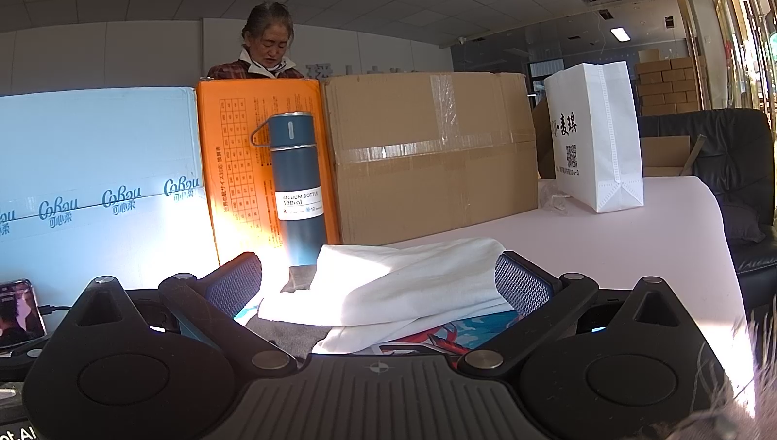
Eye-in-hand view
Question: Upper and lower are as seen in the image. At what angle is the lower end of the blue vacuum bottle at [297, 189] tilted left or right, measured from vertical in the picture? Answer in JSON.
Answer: {"direction": "right", "degrees": 7}

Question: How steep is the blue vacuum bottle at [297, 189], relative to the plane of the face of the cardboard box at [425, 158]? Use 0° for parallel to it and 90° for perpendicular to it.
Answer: 1°

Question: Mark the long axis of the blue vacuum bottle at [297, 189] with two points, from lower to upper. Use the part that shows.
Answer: [308, 265] and [288, 112]

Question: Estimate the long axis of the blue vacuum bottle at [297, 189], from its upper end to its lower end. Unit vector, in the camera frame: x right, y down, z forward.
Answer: (0.10, 0.97, 0.22)

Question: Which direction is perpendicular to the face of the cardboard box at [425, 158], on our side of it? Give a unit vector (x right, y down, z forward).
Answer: (0.36, 0.16, -0.92)

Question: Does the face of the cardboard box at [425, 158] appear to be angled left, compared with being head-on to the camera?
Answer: Nope

